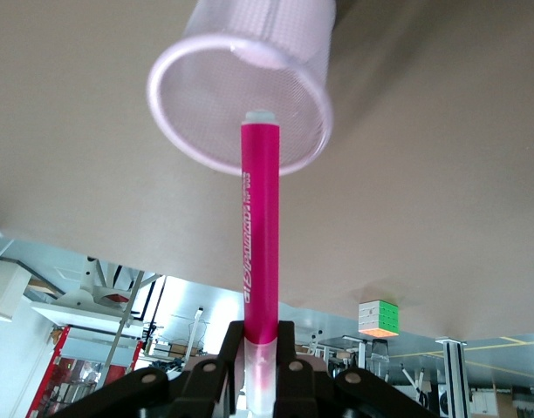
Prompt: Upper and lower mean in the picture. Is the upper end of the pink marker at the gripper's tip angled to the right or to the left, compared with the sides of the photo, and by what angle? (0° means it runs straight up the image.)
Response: 0 degrees.

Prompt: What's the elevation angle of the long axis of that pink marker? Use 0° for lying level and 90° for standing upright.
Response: 48 degrees.

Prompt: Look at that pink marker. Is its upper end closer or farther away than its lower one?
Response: Closer.

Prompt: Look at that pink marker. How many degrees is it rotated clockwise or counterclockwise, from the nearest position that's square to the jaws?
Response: 2 degrees CW.

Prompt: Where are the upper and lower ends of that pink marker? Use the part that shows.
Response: [261, 110] and [261, 415]

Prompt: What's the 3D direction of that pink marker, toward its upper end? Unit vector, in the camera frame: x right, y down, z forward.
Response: x=0.00, y=-0.97, z=-0.22

